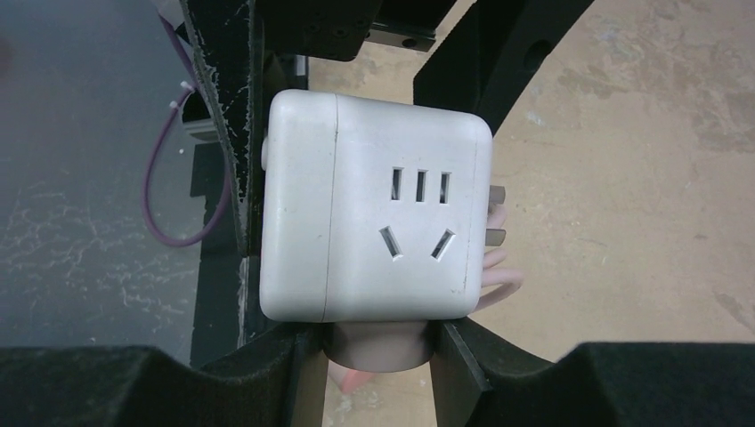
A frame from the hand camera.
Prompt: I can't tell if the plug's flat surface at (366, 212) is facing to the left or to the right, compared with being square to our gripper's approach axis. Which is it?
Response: To the right

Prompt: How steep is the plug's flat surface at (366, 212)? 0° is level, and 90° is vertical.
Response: 32°

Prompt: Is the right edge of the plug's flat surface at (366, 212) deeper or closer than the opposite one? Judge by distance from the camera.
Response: Deeper

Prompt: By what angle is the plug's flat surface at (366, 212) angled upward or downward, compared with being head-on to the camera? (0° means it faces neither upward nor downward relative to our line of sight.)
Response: 4° downward

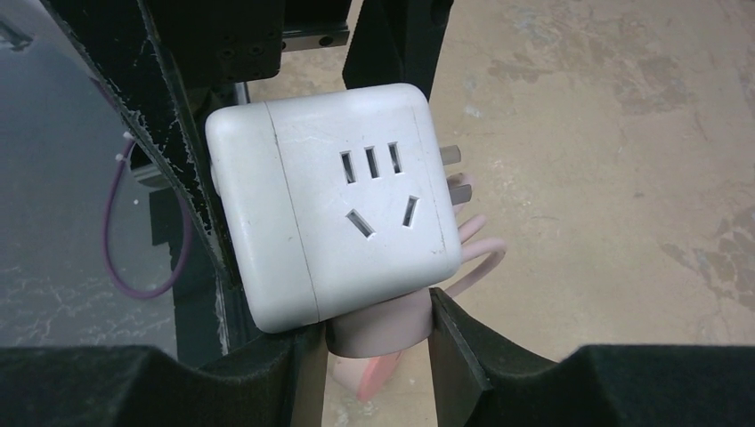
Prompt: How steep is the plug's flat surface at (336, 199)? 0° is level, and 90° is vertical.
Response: 30°

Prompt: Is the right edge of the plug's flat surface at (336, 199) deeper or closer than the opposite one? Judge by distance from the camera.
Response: Deeper

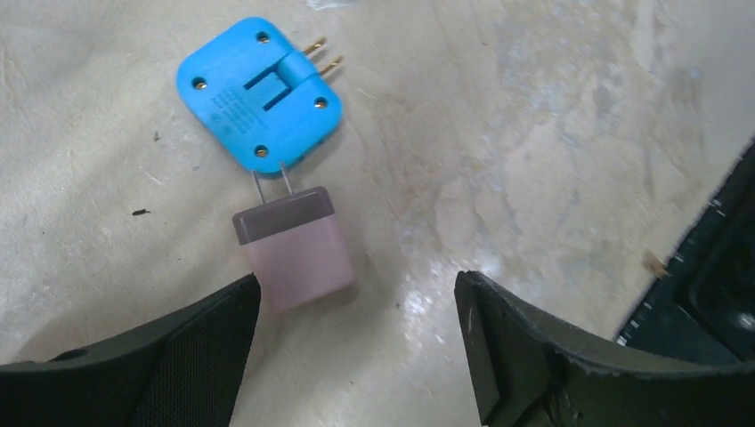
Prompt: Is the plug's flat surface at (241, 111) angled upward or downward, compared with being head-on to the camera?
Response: Upward

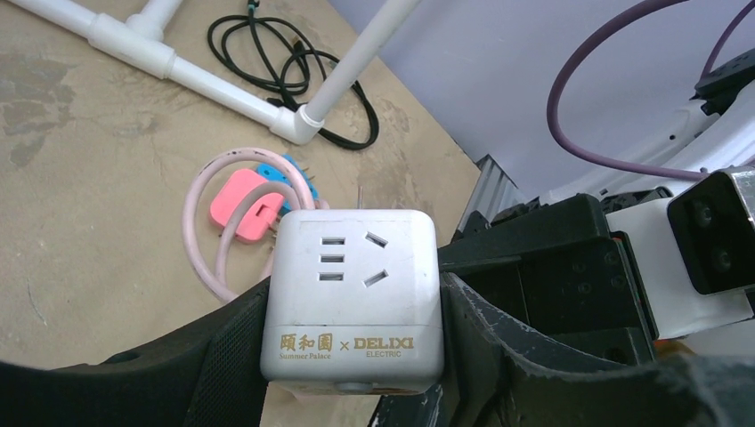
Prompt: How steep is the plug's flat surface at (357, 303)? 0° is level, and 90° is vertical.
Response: 36°

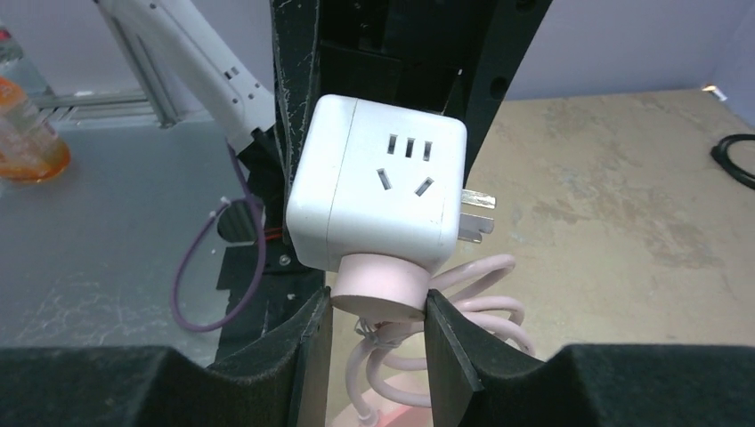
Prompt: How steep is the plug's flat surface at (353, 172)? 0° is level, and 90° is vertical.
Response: 22°

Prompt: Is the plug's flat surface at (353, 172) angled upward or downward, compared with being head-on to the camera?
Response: Upward

